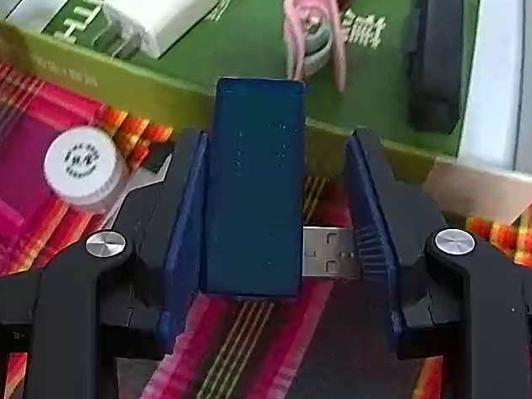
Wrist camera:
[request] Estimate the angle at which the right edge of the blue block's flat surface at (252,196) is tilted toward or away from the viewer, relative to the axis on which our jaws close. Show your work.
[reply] Normal (right, down, forward): (-0.02, -0.25, -0.97)
Line between the fingertips: (1.00, 0.00, -0.01)
Result: 1 degree toward the viewer
